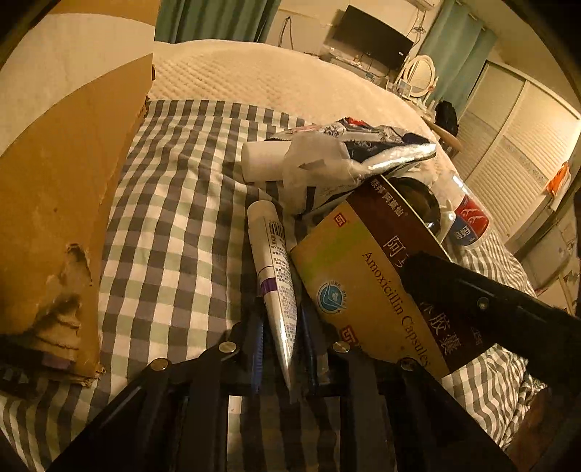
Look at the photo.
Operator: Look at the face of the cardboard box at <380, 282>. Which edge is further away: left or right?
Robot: Left.
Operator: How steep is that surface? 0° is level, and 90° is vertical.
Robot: 62°.
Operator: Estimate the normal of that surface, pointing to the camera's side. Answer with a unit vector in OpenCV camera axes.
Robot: x=-0.65, y=-0.17, z=-0.74
